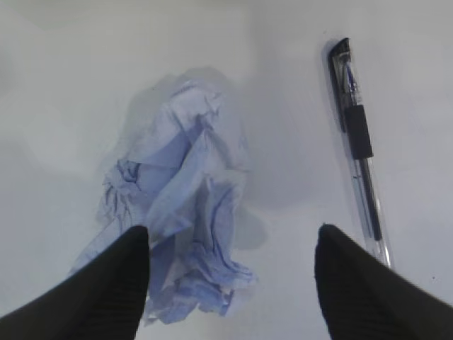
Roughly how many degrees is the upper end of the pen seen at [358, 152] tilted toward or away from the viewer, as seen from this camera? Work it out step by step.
Ends: upper [338, 40]; lower [380, 267]
Axis, lower to upper (right, down, forward): [-0.19, -0.98, -0.06]
Result: 5° toward
